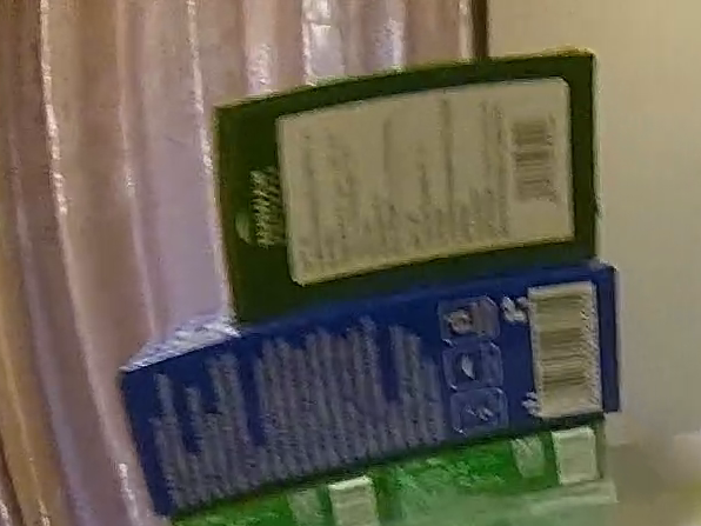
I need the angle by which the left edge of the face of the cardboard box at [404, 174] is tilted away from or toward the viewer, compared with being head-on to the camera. Toward the viewer by 4°.
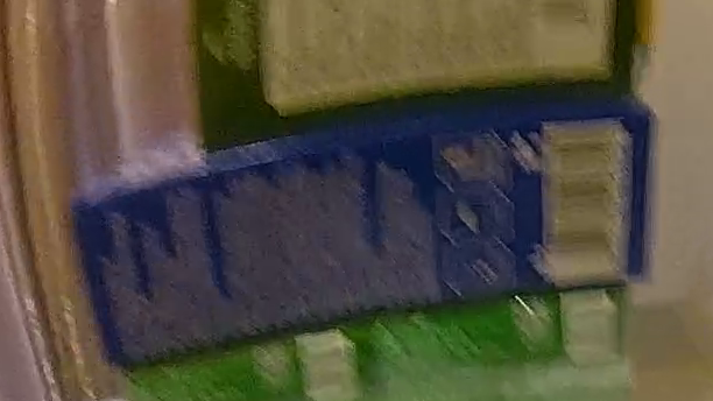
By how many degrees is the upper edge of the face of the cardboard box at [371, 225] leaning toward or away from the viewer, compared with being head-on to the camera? Toward the viewer by 15°.
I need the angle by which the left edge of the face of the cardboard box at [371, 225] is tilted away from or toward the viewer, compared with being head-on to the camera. Away from the viewer by 3°.
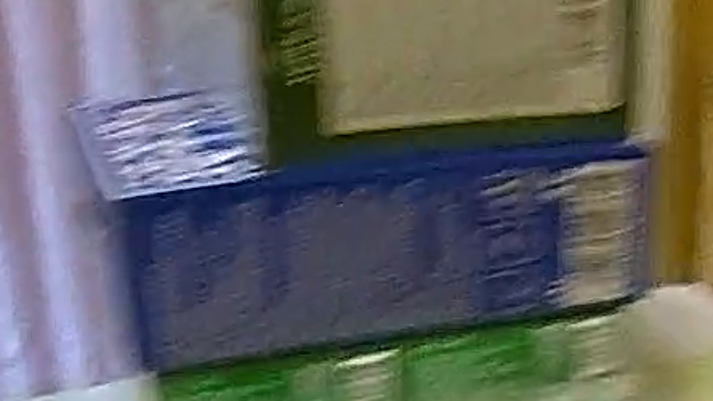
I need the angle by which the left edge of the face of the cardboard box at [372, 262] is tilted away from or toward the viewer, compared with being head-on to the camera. Toward the viewer by 20°.
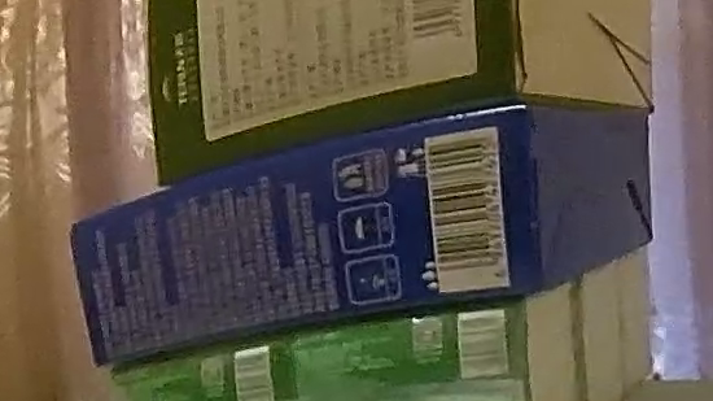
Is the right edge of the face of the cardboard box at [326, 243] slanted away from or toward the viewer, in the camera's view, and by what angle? Toward the viewer by 31°.
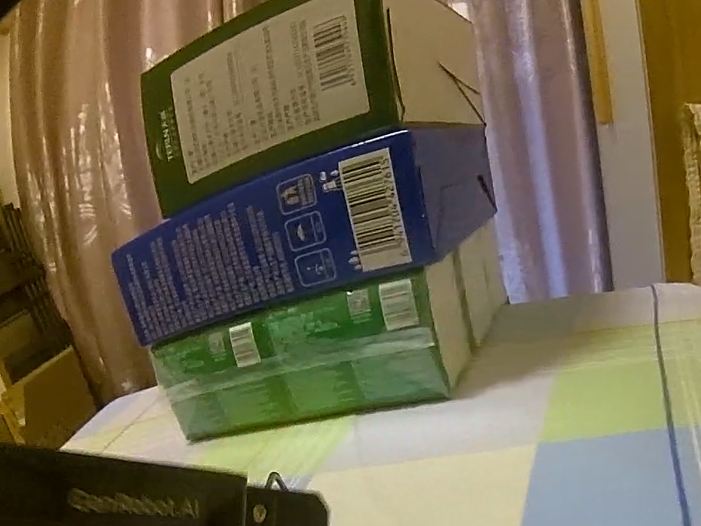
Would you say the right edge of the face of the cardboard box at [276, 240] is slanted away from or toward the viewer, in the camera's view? Toward the viewer.
